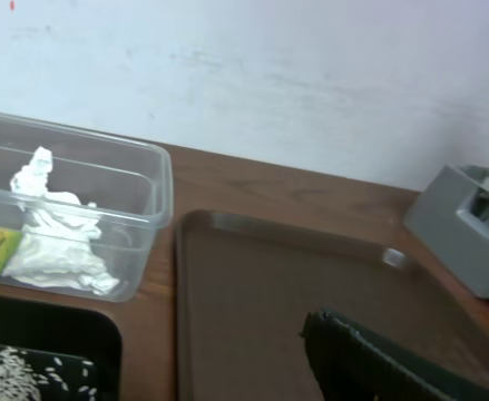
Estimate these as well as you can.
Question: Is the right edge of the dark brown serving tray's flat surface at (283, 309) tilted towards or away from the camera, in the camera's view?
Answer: Away

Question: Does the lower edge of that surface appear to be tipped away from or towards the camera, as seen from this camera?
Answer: Towards

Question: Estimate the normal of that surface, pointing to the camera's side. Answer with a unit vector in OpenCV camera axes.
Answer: (0.33, -0.83, -0.46)

